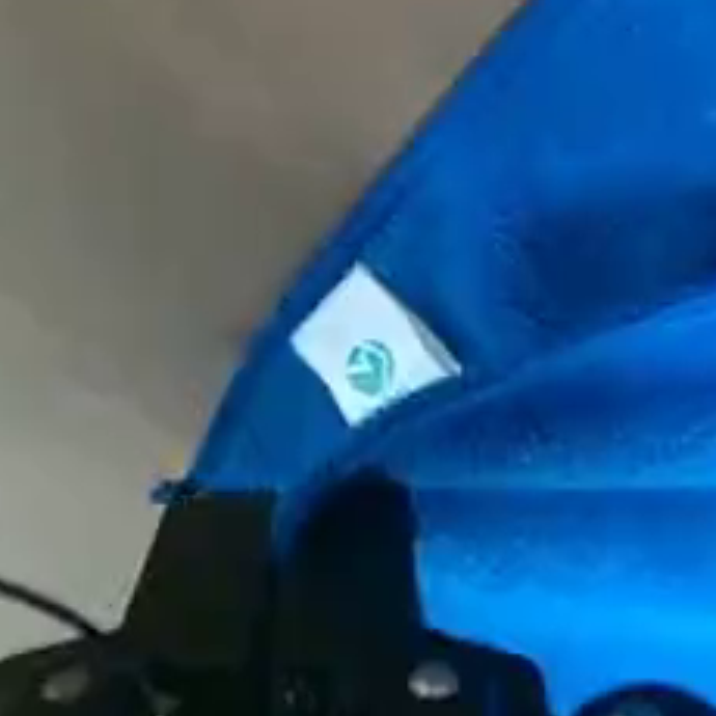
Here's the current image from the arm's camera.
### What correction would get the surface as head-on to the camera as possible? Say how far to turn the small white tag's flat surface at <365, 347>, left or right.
Turn it right by 8 deg

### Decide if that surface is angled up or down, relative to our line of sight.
Down

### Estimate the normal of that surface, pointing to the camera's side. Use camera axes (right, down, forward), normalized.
x=-0.13, y=0.53, z=-0.84

